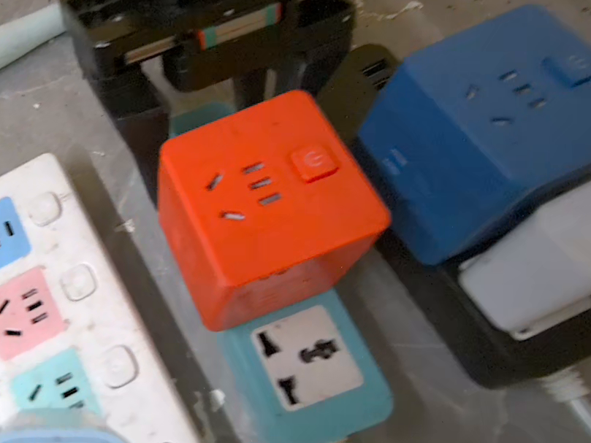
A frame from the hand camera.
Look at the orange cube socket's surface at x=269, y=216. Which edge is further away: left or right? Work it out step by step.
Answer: Normal (right, down, forward): [0.22, -0.41, -0.89]
Result: The right edge.
